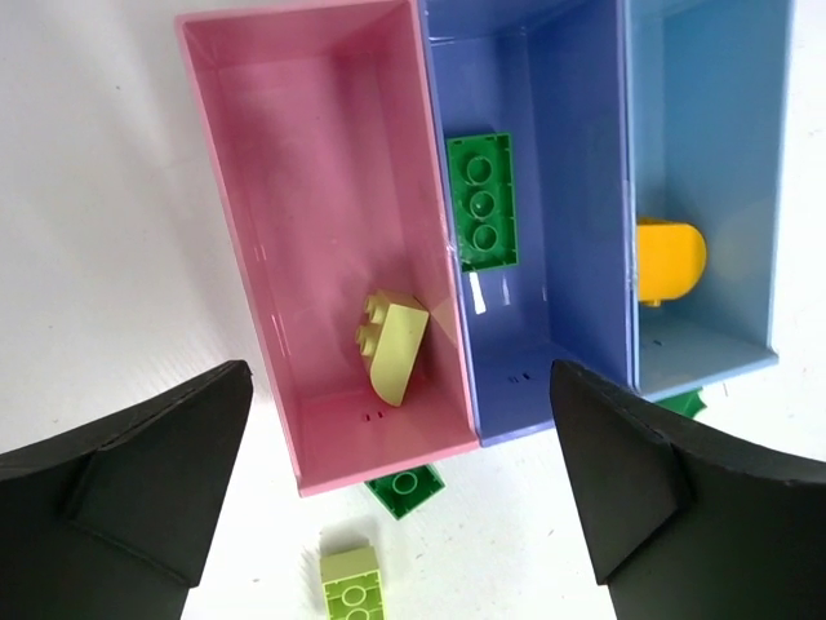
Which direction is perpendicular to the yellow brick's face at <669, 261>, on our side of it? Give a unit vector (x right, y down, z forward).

[0.20, 0.24, -0.95]

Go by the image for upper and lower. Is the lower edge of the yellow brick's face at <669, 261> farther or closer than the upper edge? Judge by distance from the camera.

farther

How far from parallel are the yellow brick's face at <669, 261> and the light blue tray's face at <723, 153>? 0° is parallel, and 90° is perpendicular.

86 degrees

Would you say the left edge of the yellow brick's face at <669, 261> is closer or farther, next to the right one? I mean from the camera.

closer

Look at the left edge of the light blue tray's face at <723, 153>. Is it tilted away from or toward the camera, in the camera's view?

away

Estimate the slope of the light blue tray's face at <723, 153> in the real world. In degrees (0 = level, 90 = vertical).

87 degrees

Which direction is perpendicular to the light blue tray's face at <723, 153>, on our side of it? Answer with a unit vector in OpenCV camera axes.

[-0.95, 0.23, -0.21]

